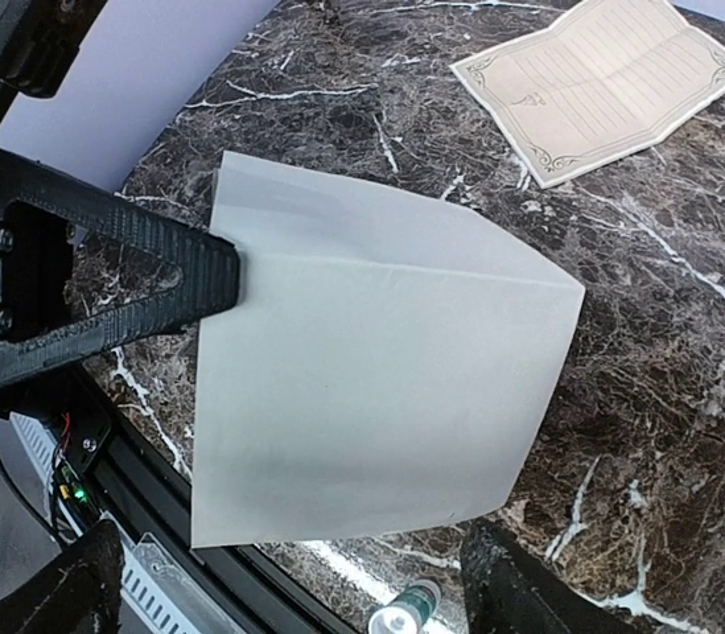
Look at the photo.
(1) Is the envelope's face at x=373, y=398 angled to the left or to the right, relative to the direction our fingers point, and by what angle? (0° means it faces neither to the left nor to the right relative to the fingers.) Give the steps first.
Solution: Normal (right, down, forward): (0.35, 0.26, -0.90)
Fingers: (-0.14, -0.43, 0.89)
Result: right by 12 degrees
